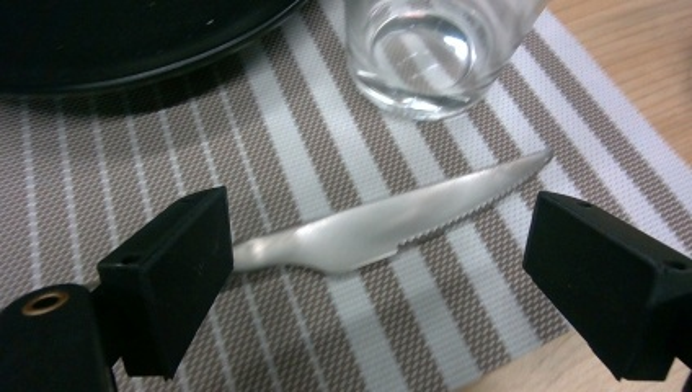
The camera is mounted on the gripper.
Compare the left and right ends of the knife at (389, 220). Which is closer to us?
The left end
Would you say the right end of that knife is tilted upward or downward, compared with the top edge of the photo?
Upward
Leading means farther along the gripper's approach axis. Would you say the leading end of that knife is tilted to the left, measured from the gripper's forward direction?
Nope
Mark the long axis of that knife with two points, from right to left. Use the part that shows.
(556, 163) and (235, 272)
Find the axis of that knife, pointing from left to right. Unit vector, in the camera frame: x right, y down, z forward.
[0.94, -0.30, 0.19]
